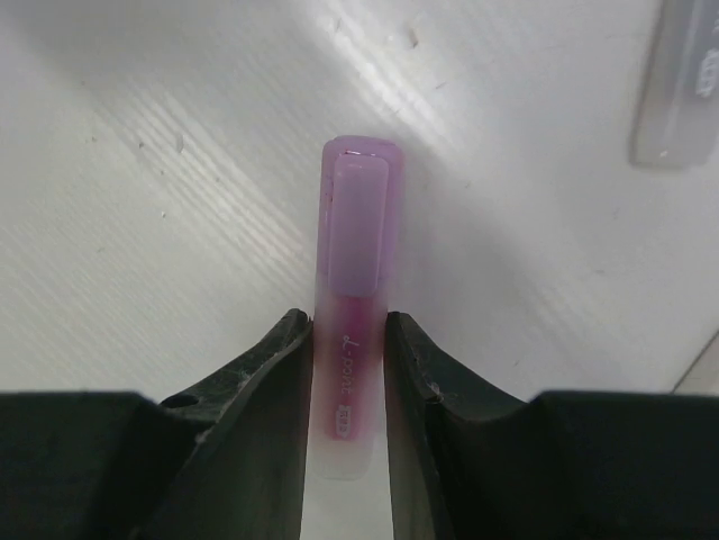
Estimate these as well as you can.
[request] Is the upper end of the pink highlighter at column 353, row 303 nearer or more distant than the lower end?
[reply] nearer
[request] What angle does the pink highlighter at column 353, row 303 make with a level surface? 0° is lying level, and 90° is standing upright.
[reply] 5 degrees
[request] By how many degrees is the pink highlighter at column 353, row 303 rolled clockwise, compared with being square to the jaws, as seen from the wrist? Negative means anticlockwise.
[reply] 5
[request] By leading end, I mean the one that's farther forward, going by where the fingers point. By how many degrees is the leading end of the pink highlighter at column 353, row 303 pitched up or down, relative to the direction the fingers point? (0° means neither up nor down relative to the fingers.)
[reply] up by 60 degrees
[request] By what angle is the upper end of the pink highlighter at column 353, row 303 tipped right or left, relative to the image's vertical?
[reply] right by 5 degrees
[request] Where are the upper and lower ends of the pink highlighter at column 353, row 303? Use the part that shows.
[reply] column 368, row 137 and column 337, row 478
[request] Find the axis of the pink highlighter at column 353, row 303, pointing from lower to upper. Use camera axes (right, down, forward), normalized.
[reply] [0.09, -0.94, -0.34]
